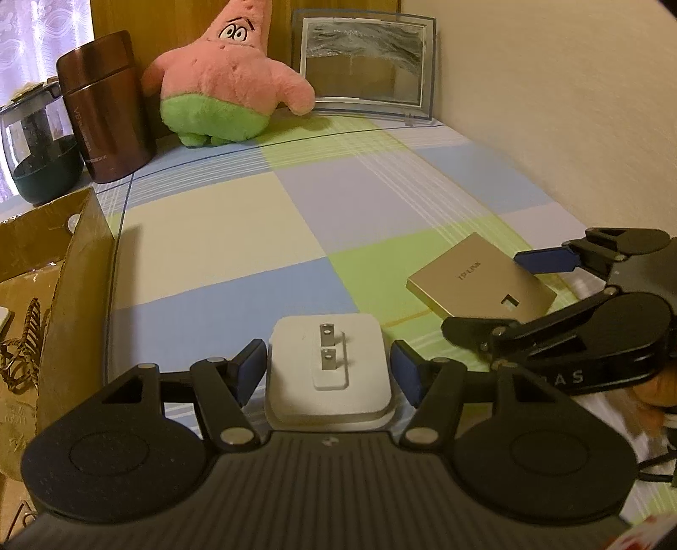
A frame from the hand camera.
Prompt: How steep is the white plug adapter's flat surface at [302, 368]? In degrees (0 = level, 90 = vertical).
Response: 6°

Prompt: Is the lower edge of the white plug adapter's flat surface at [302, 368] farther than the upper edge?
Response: no

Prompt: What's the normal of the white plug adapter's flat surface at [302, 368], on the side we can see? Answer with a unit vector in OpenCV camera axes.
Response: (-0.05, -0.72, -0.69)

